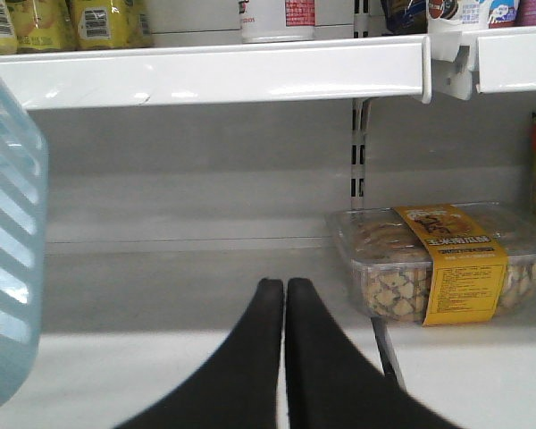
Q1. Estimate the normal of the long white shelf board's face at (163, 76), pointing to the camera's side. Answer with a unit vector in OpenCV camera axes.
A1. x=-0.09, y=0.16, z=-0.98

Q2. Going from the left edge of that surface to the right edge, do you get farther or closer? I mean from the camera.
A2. Closer.

